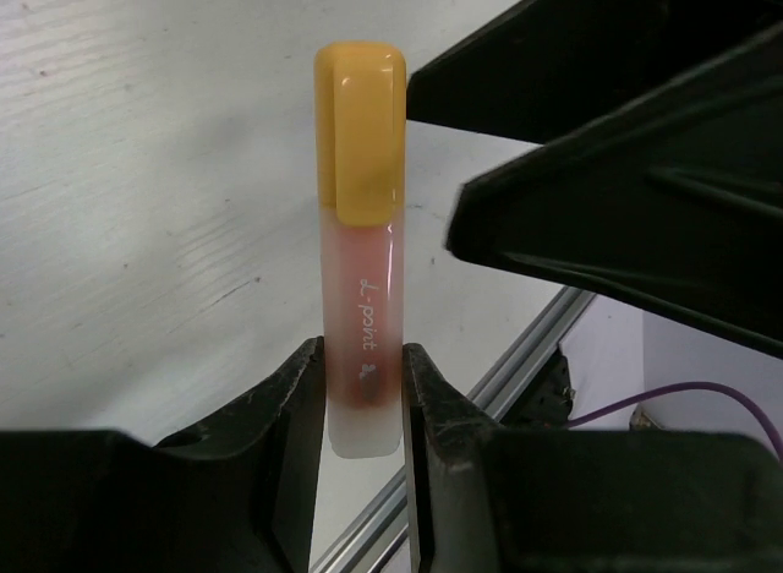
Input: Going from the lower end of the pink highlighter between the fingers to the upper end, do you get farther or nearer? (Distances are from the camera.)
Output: Nearer.
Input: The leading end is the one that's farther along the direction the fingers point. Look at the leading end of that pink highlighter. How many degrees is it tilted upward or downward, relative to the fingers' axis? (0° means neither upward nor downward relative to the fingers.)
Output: Upward by 57°.
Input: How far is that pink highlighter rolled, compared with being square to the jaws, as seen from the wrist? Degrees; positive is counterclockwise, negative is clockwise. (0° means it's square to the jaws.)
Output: 1
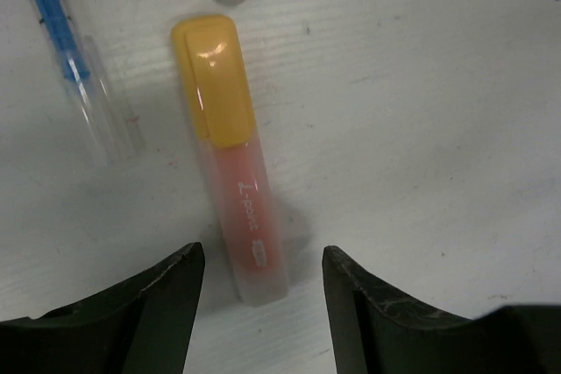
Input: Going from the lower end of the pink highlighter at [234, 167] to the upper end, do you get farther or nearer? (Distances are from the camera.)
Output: Nearer.
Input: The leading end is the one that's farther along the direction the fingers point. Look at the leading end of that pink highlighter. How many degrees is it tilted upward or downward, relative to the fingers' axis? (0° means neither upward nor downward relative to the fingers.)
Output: Upward by 63°.
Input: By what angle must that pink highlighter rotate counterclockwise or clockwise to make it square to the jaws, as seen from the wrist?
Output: Turn it clockwise by 12°.
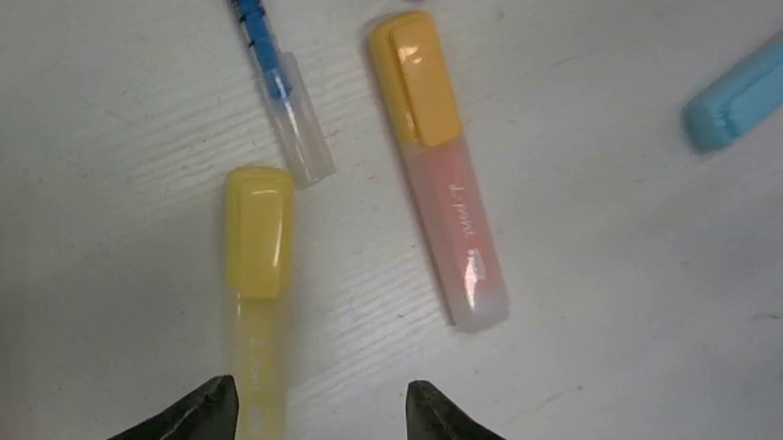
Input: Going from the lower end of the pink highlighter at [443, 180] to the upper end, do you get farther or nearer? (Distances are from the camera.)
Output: Nearer.
